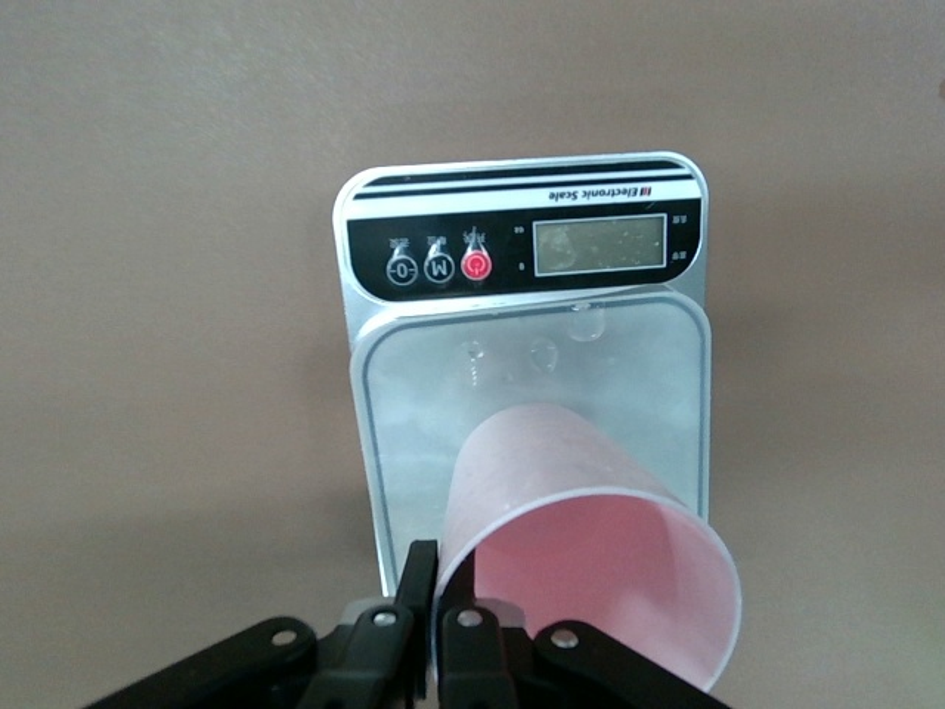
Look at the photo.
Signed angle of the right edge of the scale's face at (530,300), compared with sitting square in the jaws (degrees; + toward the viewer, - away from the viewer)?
-4
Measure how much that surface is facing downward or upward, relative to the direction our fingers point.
down by 9°
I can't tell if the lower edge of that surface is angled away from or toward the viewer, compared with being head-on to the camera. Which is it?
away
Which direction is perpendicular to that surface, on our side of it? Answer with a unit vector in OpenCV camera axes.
[0.07, 0.23, -0.97]
